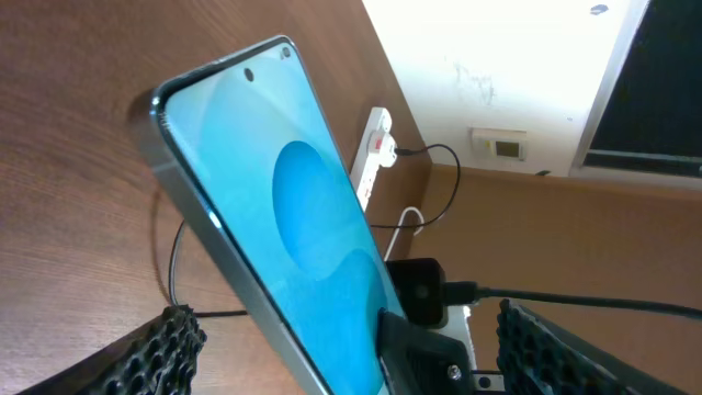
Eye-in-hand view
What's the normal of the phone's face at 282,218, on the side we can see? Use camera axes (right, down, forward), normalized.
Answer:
(0.90, -0.17, -0.41)
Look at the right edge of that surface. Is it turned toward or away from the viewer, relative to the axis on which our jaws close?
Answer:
Away from the viewer.
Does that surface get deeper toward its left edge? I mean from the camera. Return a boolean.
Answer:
False
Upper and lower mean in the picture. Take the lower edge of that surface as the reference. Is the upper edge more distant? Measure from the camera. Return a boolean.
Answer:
True
